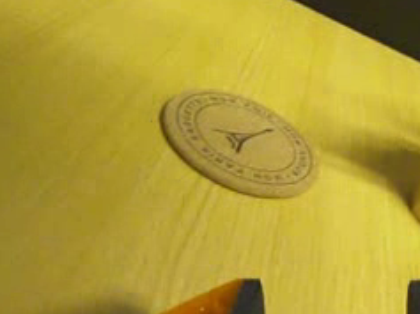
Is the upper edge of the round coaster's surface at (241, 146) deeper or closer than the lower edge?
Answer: deeper
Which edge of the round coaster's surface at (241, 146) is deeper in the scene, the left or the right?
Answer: right
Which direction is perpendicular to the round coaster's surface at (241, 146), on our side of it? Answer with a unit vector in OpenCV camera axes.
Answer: (0.39, -0.71, -0.59)
